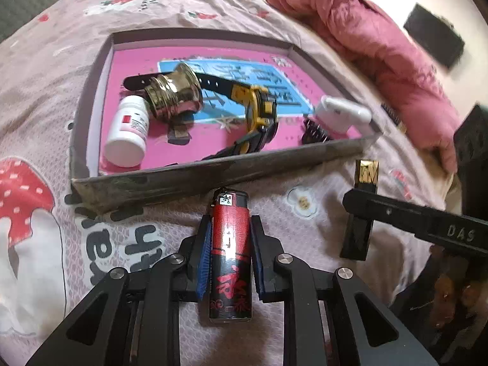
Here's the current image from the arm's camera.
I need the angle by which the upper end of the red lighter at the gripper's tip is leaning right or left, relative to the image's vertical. 2° right.
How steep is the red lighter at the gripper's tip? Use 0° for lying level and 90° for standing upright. 3°.
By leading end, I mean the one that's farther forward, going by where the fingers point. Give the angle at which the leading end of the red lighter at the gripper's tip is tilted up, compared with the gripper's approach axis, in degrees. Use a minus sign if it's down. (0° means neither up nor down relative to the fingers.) 40
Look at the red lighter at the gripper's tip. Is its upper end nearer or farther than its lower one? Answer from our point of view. Farther.
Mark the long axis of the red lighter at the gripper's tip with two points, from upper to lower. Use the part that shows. (232,188) and (228,322)
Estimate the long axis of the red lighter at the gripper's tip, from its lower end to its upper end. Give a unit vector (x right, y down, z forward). x=-0.01, y=-0.85, z=0.52
